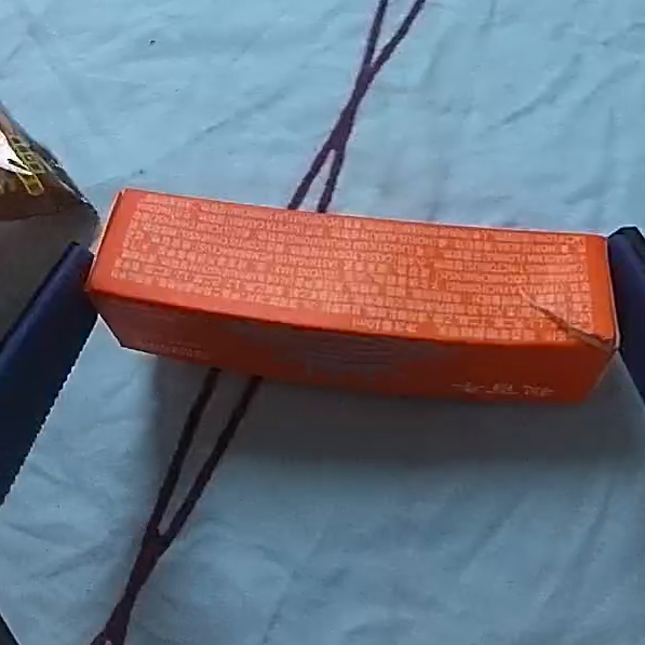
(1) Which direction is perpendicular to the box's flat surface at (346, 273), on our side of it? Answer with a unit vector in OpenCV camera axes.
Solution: [-0.07, -0.41, -0.91]
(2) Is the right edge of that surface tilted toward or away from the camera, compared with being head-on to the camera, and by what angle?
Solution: 2 degrees toward the camera
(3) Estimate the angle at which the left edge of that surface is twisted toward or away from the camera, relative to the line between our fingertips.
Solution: 3 degrees away from the camera
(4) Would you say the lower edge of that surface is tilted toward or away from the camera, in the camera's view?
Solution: toward the camera
